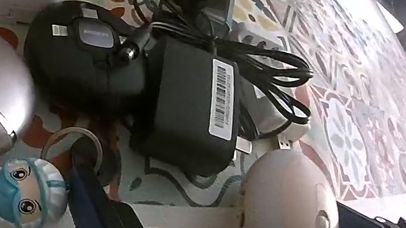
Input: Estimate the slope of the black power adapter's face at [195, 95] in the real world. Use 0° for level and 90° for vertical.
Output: 11°.
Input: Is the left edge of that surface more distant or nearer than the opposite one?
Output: Nearer.
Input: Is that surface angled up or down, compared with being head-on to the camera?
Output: Up.
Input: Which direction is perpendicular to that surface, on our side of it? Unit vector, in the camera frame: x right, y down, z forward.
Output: (0.51, -0.37, -0.78)
